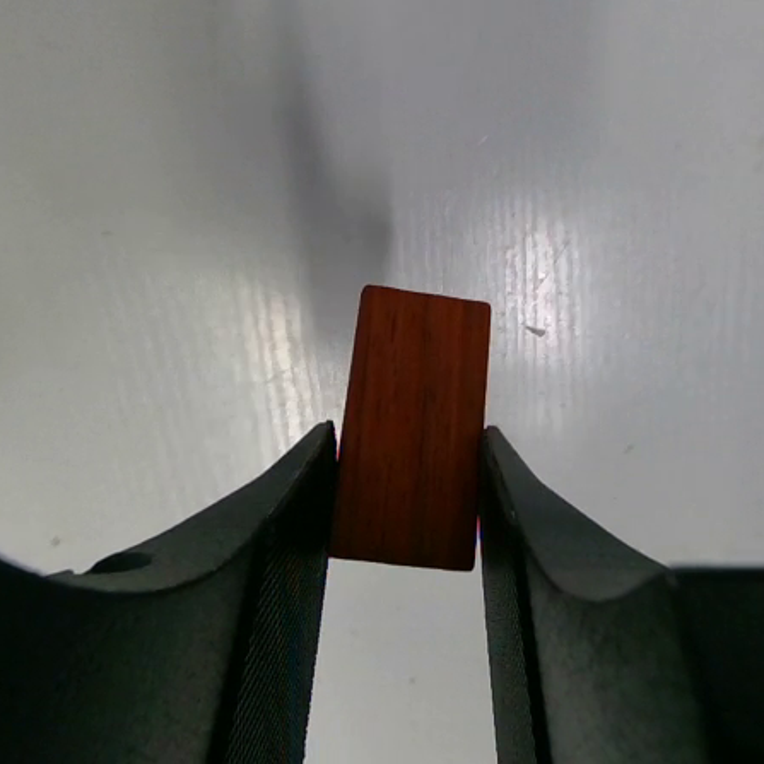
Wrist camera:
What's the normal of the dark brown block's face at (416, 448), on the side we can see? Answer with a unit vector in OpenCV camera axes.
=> [0.11, -0.29, -0.95]
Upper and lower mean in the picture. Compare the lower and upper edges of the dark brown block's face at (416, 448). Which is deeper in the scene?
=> Upper.
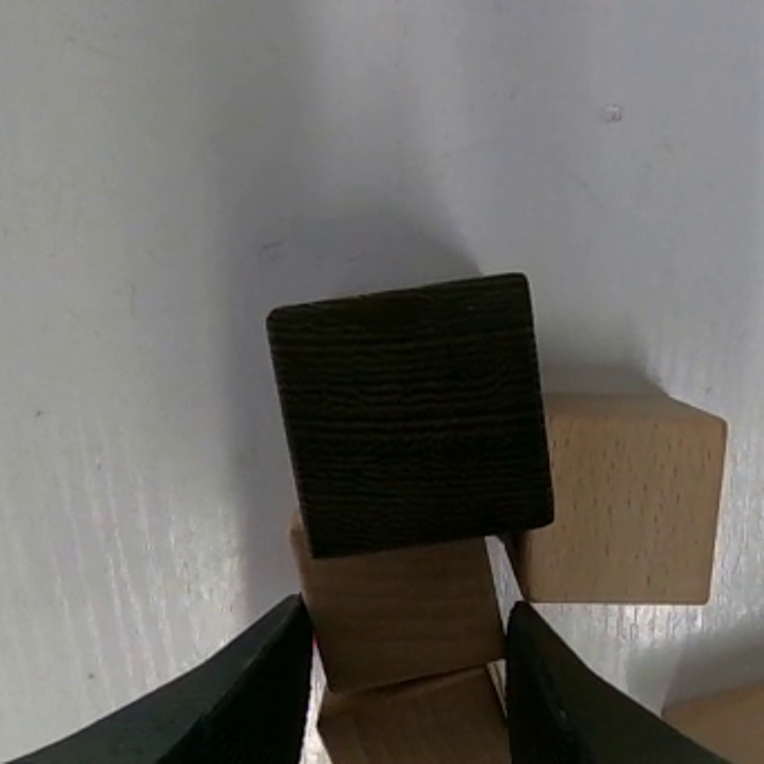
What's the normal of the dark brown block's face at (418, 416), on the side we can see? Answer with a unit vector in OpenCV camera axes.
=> [-0.02, 0.12, -0.99]
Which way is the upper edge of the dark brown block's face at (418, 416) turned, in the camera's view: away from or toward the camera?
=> Toward.
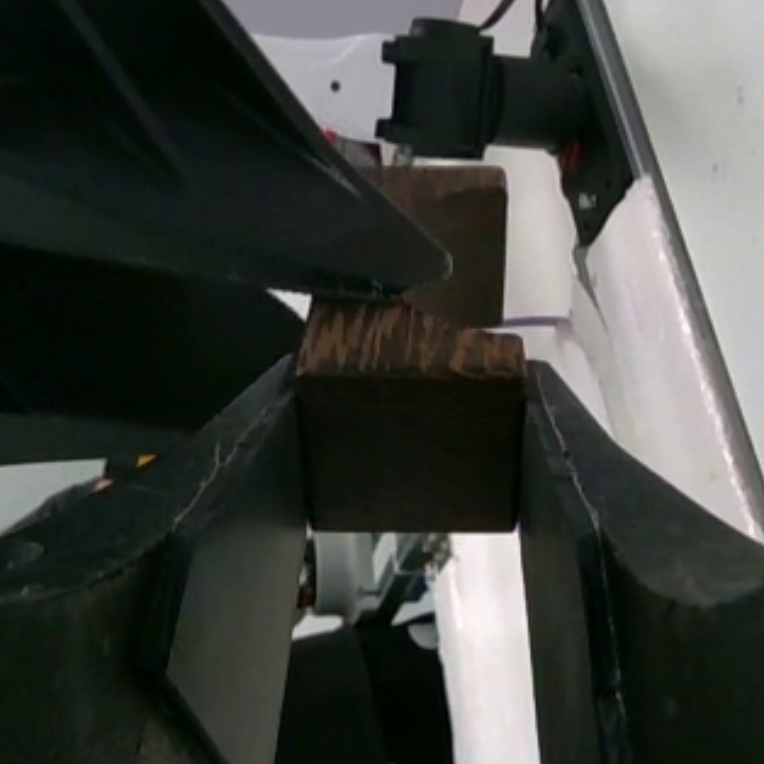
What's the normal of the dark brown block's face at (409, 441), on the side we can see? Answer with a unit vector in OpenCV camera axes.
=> [-0.10, 0.65, -0.76]
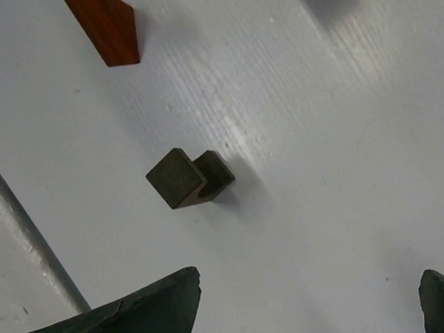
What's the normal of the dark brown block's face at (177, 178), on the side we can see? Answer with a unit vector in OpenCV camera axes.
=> [-0.36, -0.02, -0.93]
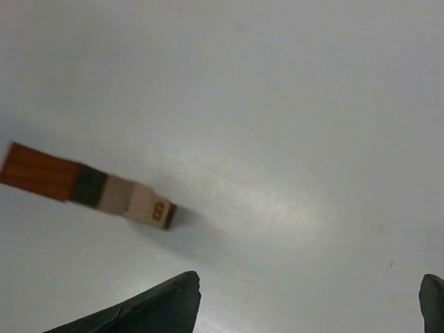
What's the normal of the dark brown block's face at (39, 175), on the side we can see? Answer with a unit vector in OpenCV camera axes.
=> [-0.28, -0.38, -0.88]
